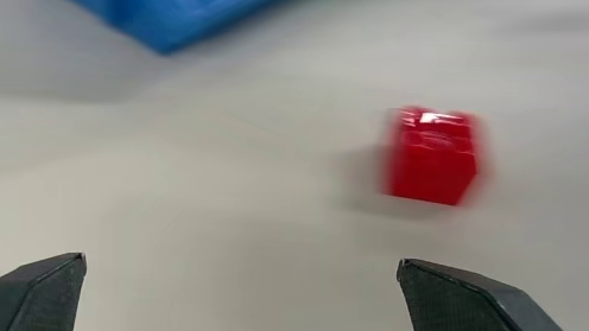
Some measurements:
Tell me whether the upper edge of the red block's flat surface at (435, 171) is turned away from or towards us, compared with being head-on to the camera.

towards us

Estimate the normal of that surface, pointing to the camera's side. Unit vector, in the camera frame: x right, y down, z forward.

[-0.18, 0.44, -0.88]

